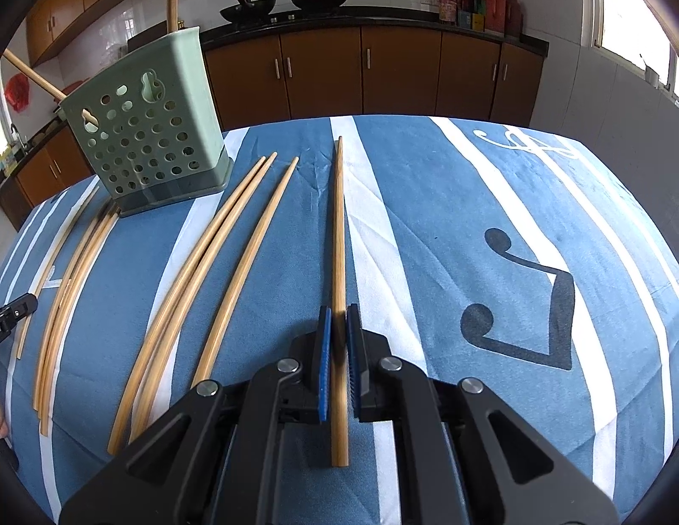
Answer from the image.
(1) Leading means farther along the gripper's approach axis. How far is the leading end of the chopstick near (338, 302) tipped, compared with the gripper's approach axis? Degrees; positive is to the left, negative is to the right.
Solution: 0
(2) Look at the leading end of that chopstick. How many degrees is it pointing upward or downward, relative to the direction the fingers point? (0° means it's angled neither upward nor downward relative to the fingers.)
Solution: 36° upward.
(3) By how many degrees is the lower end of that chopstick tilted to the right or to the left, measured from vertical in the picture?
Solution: 0°.
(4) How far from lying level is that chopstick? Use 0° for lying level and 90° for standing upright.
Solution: 1°.
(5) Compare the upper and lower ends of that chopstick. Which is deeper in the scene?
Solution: The upper end.
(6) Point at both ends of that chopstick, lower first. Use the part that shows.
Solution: (338, 466) and (339, 136)
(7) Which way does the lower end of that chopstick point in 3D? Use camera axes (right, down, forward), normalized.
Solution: [0.00, 0.80, -0.60]
